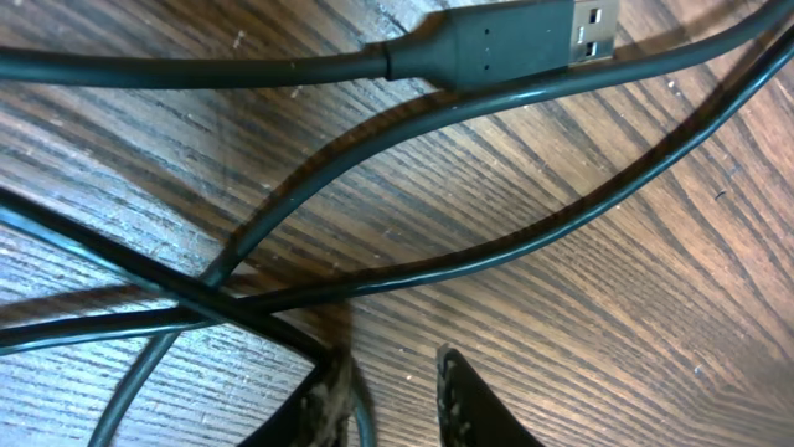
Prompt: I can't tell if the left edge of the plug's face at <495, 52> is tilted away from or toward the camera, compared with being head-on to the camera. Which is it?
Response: Toward

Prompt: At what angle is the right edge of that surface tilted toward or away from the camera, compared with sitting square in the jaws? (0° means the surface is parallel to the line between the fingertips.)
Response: 15° away

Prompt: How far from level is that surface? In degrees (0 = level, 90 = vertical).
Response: 1°

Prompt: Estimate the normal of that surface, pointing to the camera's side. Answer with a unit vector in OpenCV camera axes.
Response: x=0.25, y=0.38, z=-0.89

